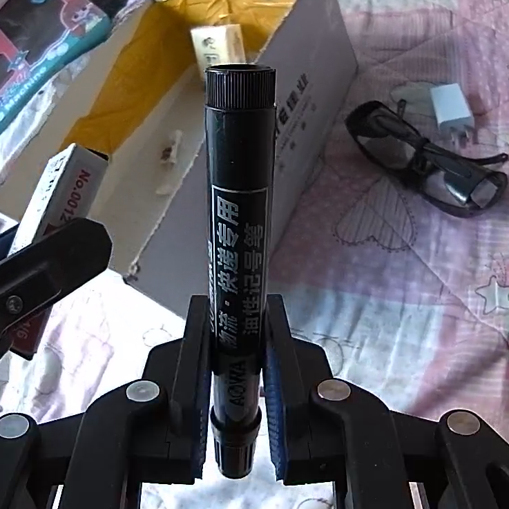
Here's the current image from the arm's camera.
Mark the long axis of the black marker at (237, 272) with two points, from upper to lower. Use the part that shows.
(239, 65) and (234, 478)

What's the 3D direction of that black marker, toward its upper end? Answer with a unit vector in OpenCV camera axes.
(0.03, -0.87, -0.49)

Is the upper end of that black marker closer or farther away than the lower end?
closer

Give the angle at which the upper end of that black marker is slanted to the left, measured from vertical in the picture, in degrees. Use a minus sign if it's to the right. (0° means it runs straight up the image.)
-1

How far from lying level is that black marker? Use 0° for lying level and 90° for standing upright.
51°

